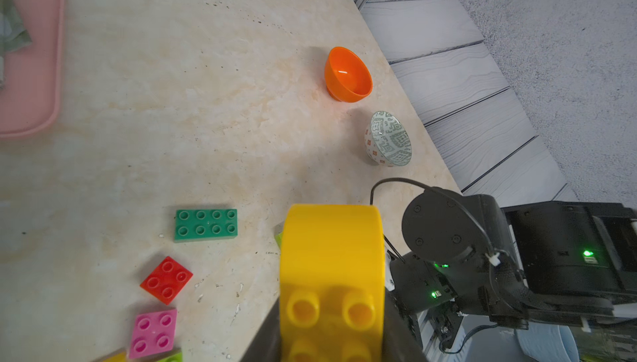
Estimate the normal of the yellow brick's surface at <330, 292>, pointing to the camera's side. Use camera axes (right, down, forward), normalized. (-0.04, 0.00, -1.00)
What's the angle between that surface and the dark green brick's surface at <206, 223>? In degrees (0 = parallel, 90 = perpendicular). 40 degrees.
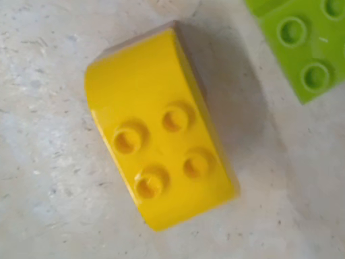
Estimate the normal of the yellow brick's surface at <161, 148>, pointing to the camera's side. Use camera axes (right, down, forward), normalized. (-0.05, 0.30, -0.95)
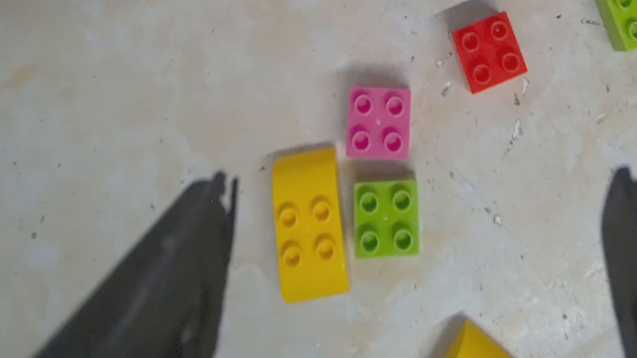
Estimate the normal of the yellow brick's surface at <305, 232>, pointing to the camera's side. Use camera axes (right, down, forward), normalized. (-0.16, 0.16, -0.97)
